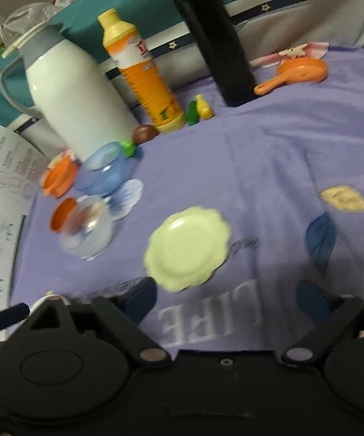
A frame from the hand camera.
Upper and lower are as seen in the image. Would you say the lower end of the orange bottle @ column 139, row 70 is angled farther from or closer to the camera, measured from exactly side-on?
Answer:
farther from the camera
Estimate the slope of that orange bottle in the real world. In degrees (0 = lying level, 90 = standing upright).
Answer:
88 degrees
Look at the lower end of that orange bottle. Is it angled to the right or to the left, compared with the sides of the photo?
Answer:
to the right
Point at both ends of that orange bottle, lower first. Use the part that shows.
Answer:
column 175, row 131 and column 104, row 12
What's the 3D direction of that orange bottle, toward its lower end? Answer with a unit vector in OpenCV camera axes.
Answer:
x=0.47, y=0.57, z=0.67
